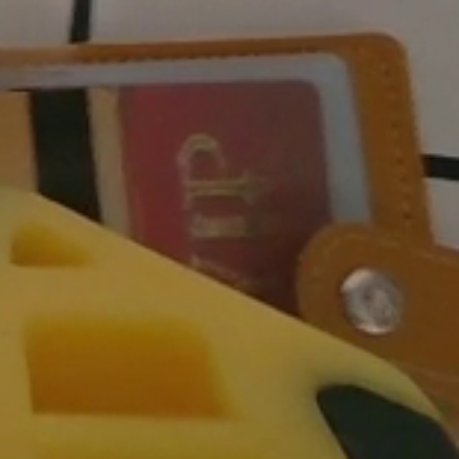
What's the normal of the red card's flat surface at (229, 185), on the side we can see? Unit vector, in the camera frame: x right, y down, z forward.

[0.29, -0.07, -0.95]

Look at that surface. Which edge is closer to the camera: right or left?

The left edge

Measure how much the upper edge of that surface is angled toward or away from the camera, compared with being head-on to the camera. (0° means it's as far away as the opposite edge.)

6° away from the camera

